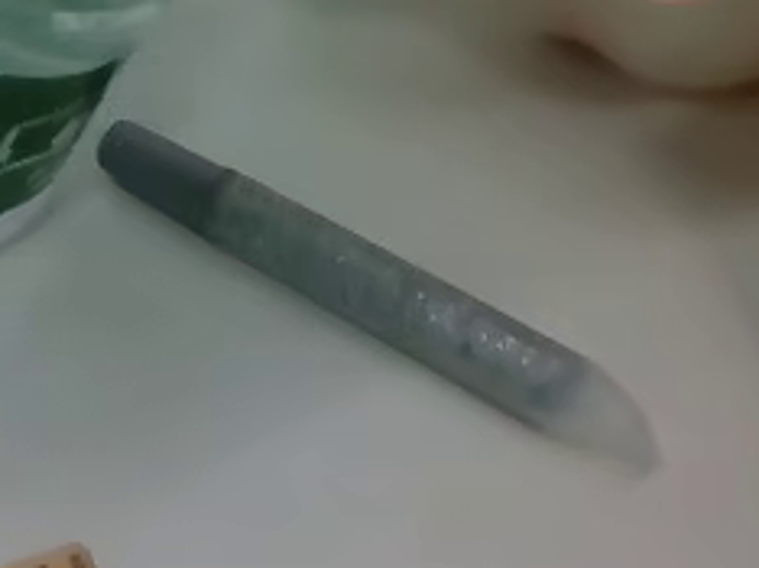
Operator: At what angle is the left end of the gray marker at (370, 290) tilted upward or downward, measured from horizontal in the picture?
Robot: 29° upward
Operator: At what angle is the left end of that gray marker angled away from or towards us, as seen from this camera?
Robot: 31° away from us
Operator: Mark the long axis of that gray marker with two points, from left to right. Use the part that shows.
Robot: (103, 140) and (661, 453)
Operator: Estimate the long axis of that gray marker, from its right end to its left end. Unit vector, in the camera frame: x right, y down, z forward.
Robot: [-0.76, -0.41, 0.50]
